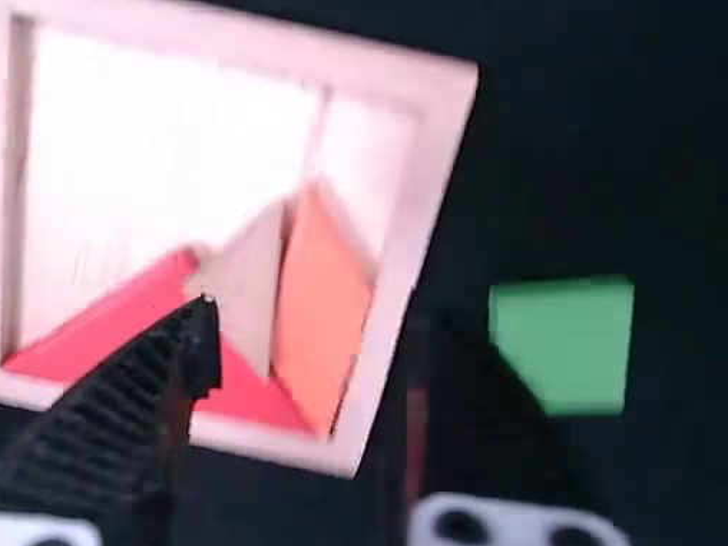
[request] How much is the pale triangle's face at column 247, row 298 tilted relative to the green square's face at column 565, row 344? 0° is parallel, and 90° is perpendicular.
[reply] 2°
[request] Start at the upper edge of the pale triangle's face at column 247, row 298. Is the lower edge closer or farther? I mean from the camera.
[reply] Farther
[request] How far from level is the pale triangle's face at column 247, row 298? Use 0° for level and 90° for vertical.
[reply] 3°
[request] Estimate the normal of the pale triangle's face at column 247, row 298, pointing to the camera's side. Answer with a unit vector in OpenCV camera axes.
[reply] (0.12, 0.36, -0.93)
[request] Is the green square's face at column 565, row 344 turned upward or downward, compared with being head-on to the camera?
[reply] Down
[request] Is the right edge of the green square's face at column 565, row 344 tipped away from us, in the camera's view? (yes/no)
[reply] Yes
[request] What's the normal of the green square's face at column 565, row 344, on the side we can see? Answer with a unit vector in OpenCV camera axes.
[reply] (0.10, 0.38, -0.92)
